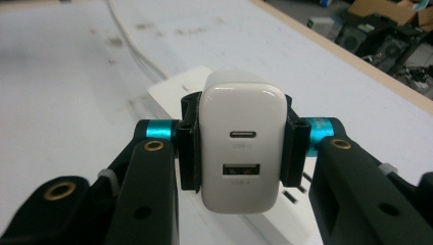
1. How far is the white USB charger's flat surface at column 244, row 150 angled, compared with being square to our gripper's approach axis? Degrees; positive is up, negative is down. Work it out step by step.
Normal (right, down, forward): x=0.02, y=0.30, z=-0.95
Fingers: x=-0.01, y=-0.31, z=0.95
Result: 1
